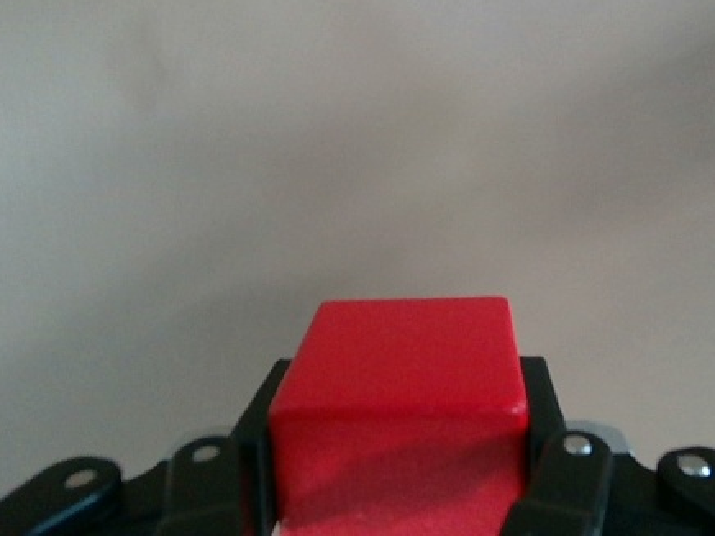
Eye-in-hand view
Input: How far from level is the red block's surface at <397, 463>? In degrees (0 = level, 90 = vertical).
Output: 8°
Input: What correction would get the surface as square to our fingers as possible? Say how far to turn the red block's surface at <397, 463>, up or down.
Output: turn it 6° up
